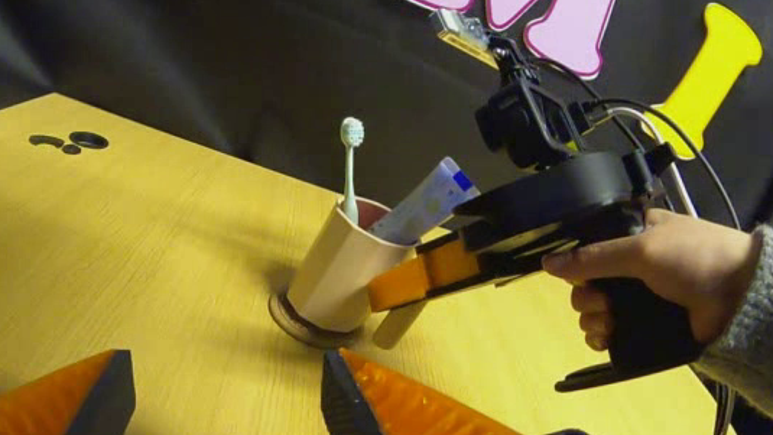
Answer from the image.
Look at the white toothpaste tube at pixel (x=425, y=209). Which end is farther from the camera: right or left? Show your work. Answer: Ends: left (x=383, y=244); right (x=466, y=172)
Axis, right to left (right, down, forward): [-0.68, 0.65, 0.34]
Result: left
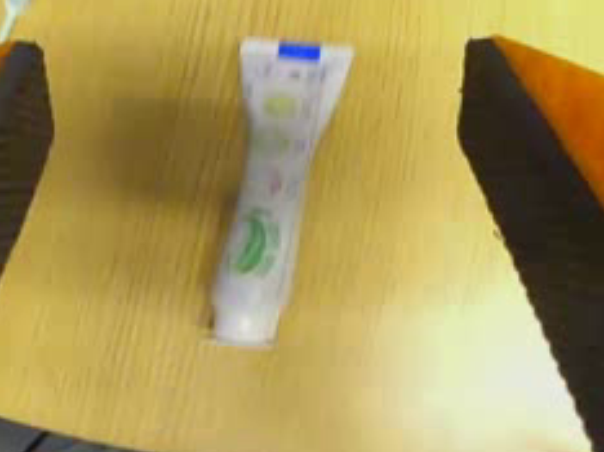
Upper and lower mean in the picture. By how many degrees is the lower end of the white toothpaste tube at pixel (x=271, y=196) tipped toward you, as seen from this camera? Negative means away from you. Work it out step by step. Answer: Ends: lower (x=238, y=347); upper (x=299, y=39)
Axis, upper to lower (right, down, forward): [-0.13, 0.98, -0.14]
Result: 10
